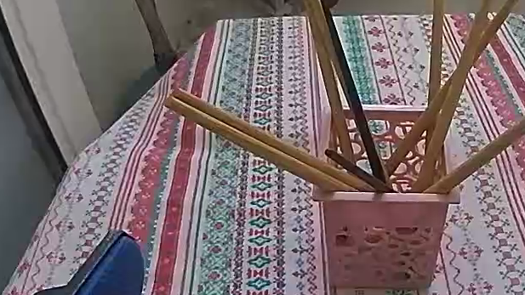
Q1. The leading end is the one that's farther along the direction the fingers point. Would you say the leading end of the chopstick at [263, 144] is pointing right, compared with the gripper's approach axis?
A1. Yes.

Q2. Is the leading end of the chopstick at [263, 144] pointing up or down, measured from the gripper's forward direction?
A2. Down.

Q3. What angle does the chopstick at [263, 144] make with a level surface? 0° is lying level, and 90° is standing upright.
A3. 53 degrees.

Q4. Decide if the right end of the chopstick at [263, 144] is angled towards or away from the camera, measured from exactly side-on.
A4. Away from the camera.

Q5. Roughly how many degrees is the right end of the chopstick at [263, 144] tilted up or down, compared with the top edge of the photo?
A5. 27 degrees down.

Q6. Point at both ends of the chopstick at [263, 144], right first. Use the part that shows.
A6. [359, 192] and [169, 95]

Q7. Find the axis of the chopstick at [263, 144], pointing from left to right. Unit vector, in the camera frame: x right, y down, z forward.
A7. (0.62, 0.31, 0.72)

